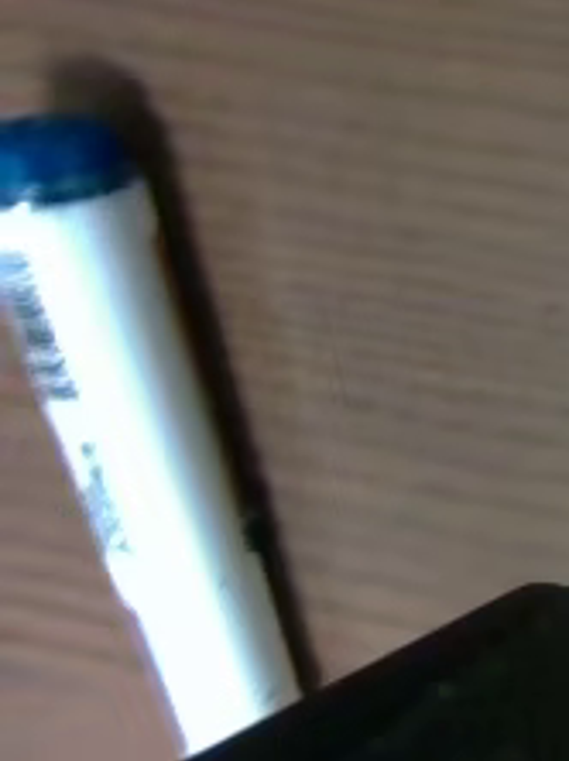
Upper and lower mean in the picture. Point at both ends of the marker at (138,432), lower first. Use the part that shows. (239,733) and (32,118)
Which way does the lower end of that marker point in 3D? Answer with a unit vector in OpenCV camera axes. [0.21, 0.87, 0.45]
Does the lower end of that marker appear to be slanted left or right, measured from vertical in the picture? Right.
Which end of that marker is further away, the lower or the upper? The lower end.
